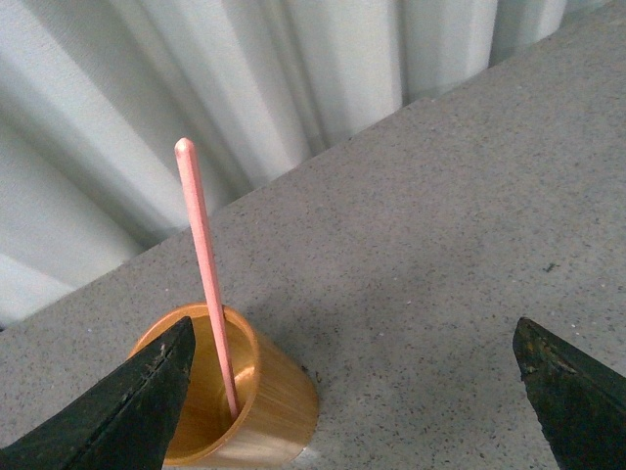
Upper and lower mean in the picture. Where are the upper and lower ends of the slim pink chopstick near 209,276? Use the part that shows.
183,138 and 236,418
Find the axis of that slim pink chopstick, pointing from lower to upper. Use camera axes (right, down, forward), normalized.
x=-0.03, y=-0.88, z=-0.47
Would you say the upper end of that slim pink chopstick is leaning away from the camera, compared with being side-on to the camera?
nope
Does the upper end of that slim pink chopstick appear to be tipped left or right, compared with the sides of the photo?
left
